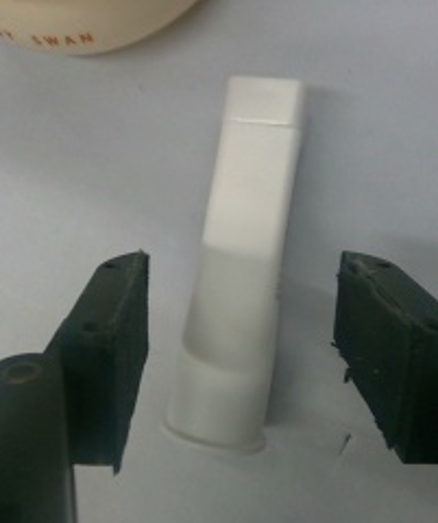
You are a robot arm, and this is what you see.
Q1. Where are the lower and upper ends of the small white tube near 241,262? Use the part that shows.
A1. 217,447 and 265,77

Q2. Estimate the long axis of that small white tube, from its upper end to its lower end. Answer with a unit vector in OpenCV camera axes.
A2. [-0.13, 0.99, -0.01]

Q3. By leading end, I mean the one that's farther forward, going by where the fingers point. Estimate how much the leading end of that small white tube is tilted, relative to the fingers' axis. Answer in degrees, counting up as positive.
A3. 72

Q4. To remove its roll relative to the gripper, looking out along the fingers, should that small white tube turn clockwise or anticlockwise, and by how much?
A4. turn it 7° anticlockwise

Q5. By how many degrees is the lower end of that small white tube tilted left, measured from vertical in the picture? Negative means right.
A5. 7

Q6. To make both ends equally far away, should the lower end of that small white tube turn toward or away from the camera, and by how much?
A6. turn it 1° away from the camera

